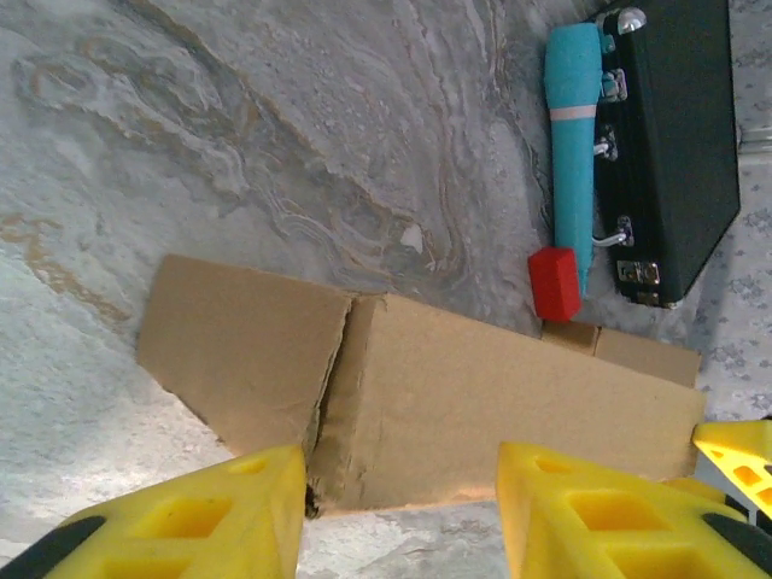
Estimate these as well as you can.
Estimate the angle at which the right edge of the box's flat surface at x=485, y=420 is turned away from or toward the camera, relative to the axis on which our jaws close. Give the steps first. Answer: Normal (right, down, forward): x=0.65, y=0.06, z=-0.75
Line between the fingertips: x=1.00, y=0.00, z=-0.03
Result: away by 42 degrees
